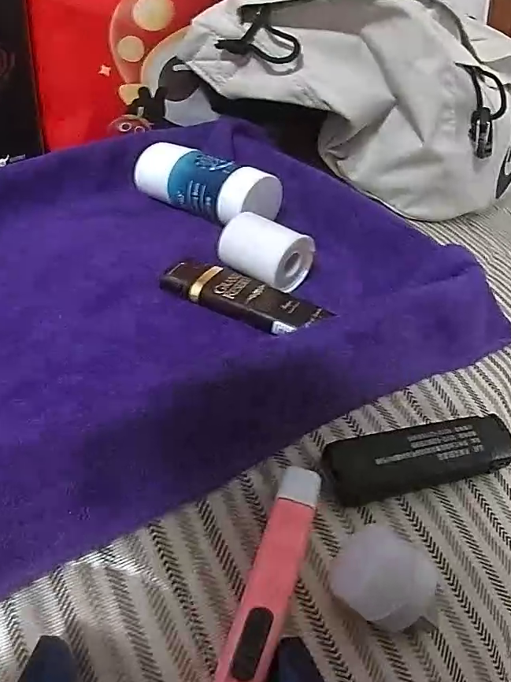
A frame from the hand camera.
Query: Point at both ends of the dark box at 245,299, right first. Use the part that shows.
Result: 325,331 and 162,271
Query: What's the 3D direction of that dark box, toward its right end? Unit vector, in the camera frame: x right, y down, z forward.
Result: x=0.90, y=0.37, z=-0.23
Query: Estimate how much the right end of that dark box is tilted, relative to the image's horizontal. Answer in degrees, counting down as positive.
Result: 20
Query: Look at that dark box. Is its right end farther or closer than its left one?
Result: closer
